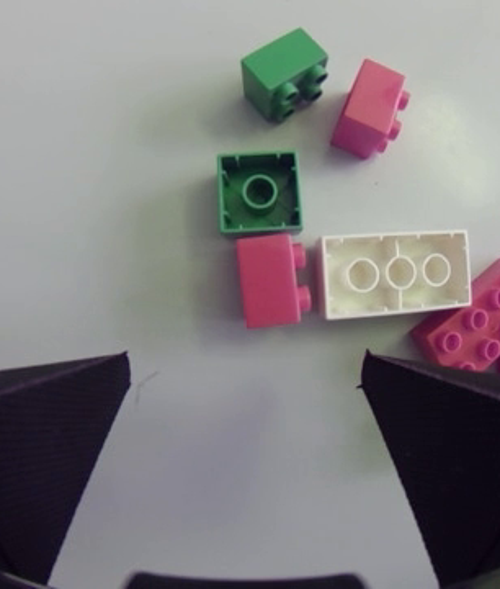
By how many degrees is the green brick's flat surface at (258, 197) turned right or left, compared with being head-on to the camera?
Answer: 4 degrees left
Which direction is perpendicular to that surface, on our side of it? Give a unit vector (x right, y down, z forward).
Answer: x=-0.09, y=0.05, z=-0.99
